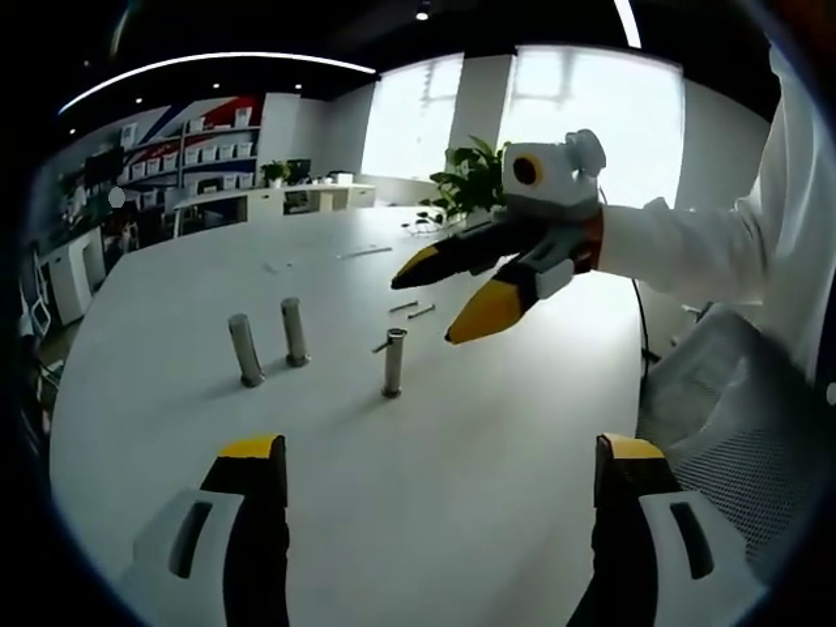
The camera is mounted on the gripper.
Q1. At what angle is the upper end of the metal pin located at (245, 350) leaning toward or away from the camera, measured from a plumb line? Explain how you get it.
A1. Ends: upper (236, 314); lower (255, 386)
Axis, lower to upper (right, down, forward): x=0.12, y=-0.88, z=-0.45
Up: x=0.12, y=-0.87, z=-0.47
Result: away by 1 deg

